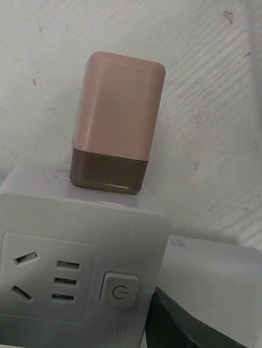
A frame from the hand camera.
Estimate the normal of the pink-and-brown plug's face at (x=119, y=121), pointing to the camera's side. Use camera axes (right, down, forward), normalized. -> [0.16, 0.21, -0.96]
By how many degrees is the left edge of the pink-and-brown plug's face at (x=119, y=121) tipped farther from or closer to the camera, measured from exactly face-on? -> closer to the camera by 7°
